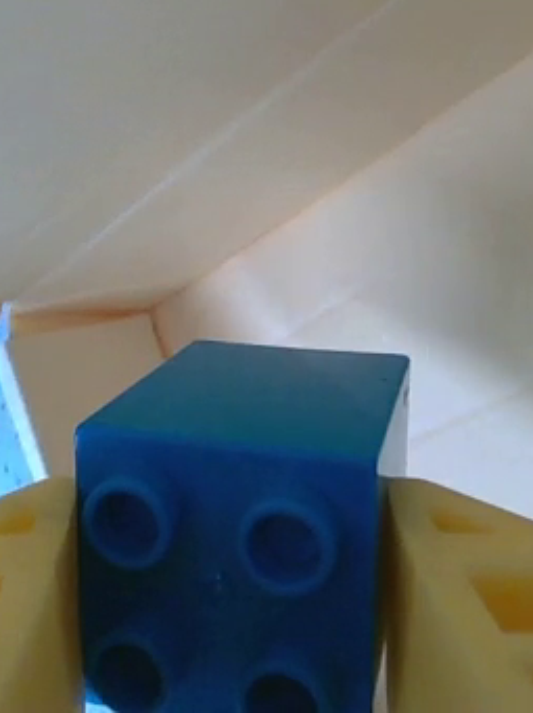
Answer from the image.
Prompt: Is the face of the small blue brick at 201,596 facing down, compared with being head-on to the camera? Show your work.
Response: Normal (right, down, forward): x=-0.18, y=0.23, z=-0.96
Result: Yes

